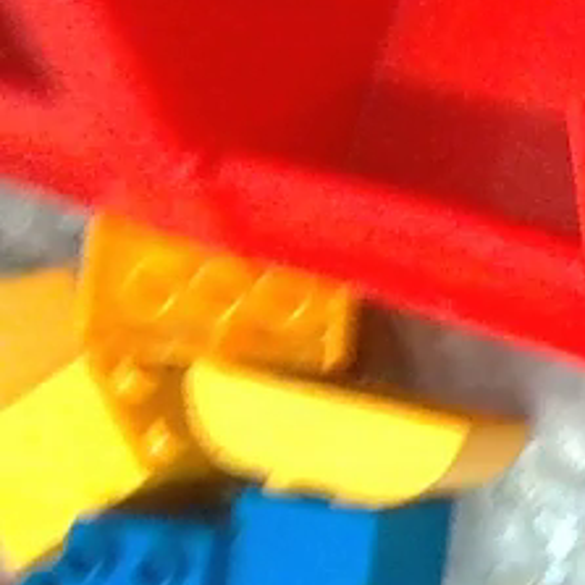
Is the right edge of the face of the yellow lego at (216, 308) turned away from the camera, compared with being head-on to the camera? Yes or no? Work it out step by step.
Normal (right, down, forward): (-0.58, -0.11, -0.81)
Result: No.
